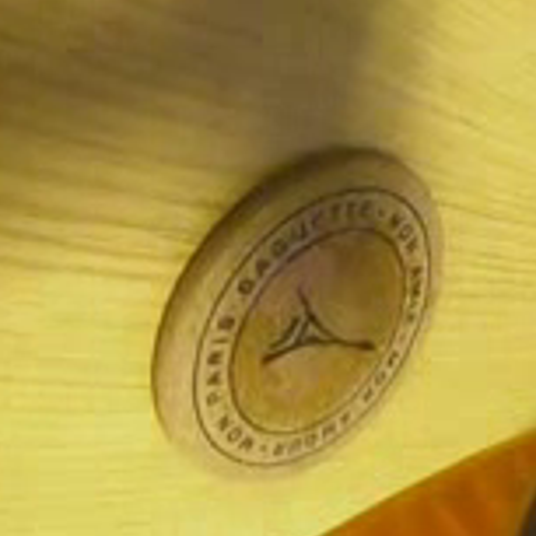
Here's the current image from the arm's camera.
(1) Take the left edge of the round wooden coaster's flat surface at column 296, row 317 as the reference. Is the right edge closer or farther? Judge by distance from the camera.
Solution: farther
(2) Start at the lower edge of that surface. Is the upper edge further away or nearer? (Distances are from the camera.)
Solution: nearer
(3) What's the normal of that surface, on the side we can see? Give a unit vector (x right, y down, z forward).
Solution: [0.71, 0.29, -0.64]
